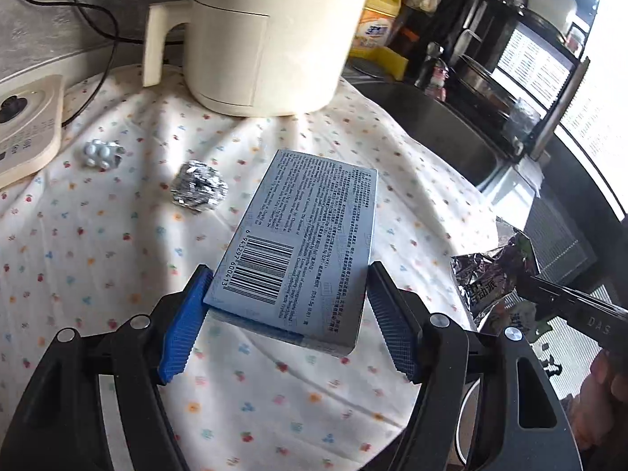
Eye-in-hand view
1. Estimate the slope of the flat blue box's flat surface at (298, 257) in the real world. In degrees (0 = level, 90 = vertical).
10 degrees
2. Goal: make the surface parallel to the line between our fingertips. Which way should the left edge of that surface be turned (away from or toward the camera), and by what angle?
turn it 2 degrees away from the camera
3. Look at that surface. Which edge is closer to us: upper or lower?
the lower edge
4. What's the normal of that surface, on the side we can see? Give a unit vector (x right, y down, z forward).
(0.13, -0.58, -0.80)
